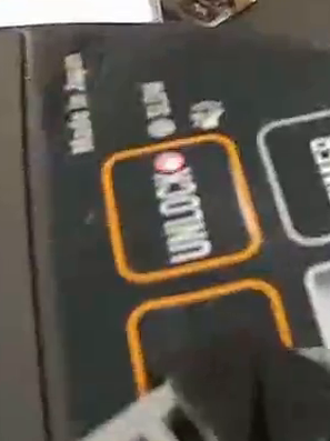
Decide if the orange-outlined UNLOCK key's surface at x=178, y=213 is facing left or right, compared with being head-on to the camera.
Left
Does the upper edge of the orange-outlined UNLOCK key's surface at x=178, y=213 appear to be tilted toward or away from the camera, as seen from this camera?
Away from the camera
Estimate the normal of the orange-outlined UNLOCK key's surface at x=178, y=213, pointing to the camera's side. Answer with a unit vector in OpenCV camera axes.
x=-0.17, y=-0.63, z=-0.76
